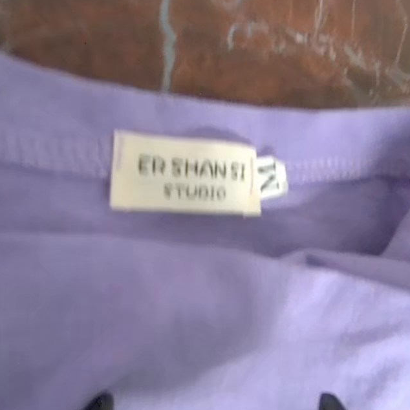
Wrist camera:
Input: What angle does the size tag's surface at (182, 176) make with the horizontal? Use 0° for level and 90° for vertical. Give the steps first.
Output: Normal (right, down, forward): x=0.44, y=0.06, z=-0.90
Up: x=0.48, y=0.08, z=-0.87
Result: 3°
